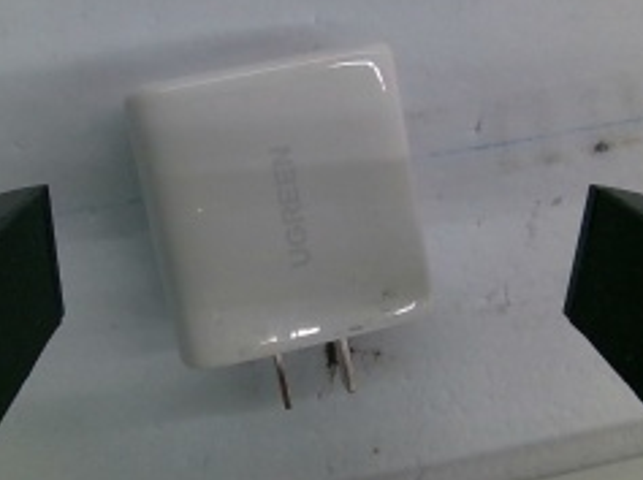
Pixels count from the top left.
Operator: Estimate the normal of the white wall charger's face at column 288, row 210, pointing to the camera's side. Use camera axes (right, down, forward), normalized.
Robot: [0.18, 0.14, -0.97]
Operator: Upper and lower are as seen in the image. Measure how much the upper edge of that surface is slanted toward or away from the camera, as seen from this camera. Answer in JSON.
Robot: {"direction": "toward", "degrees": 5}
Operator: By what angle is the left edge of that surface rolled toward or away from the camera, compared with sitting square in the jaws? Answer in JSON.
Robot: {"direction": "toward", "degrees": 5}
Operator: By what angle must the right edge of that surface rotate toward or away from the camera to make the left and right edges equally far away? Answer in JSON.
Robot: {"turn": "toward", "degrees": 7}
